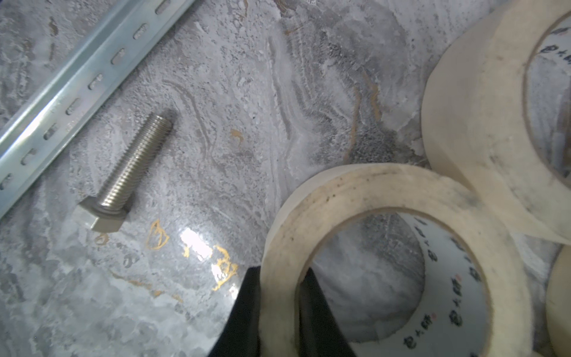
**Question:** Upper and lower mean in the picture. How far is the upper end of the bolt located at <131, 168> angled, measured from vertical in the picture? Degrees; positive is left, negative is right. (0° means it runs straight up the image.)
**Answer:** -33

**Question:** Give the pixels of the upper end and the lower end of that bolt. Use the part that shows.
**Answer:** <164, 116> and <92, 230>

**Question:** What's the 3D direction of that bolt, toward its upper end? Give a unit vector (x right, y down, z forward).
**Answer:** [0.49, -0.87, 0.10]

